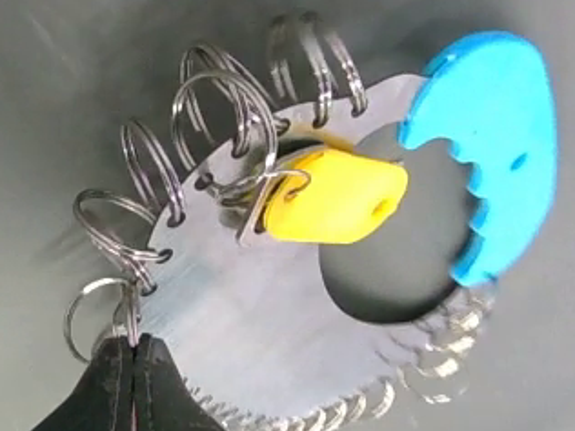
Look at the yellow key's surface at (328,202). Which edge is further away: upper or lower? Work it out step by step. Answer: Normal (right, down, forward): (0.60, 0.56, -0.56)
Result: the lower edge
